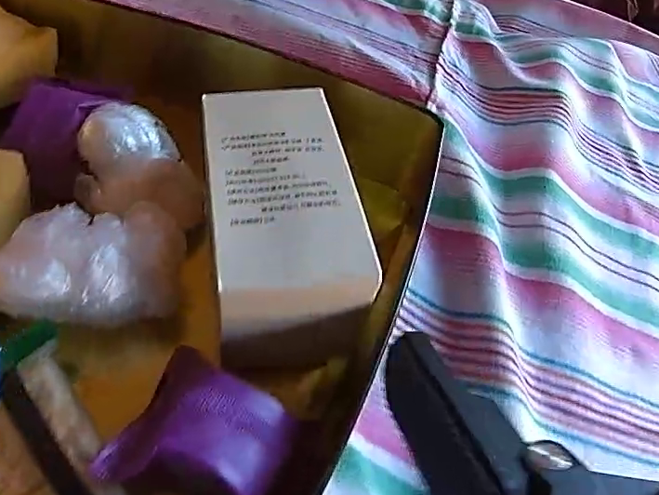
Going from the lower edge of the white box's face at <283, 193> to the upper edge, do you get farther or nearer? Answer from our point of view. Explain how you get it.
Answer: Normal (right, down, forward): (0.13, -0.61, -0.78)
Result: Farther.
